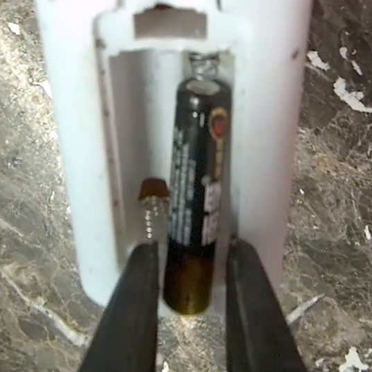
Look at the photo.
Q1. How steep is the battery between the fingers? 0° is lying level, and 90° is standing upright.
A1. 10°.

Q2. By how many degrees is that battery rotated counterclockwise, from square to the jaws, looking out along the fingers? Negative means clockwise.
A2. -5

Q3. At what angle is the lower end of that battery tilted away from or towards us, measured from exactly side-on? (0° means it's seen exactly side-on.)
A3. 33° away.

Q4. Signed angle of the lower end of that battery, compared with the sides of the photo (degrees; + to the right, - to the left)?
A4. -5

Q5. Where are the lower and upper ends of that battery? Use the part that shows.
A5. column 184, row 314 and column 208, row 57

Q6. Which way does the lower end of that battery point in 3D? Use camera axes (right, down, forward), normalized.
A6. [-0.09, 0.84, 0.54]

